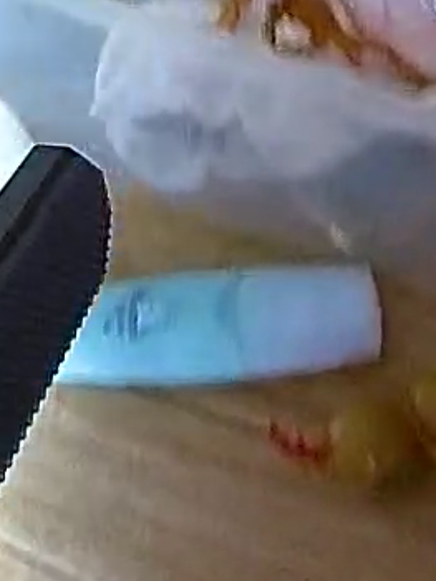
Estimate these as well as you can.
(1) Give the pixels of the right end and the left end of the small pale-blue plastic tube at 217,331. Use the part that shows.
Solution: 382,311 and 52,343
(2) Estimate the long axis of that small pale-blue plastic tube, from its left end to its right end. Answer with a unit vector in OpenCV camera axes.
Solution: [0.98, -0.12, -0.18]
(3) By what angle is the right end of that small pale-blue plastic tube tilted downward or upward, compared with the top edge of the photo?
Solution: up by 6 deg
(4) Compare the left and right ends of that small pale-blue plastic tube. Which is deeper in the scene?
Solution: left
